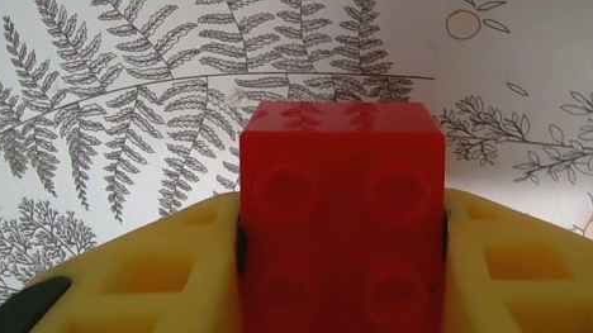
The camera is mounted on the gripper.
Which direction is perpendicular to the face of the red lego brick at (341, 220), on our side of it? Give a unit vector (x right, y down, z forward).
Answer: (-0.08, 0.30, -0.95)
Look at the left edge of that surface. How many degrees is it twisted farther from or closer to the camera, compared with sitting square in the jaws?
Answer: Farther from the camera by 1 degree.
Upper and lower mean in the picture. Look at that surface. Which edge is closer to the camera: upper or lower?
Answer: The upper edge.
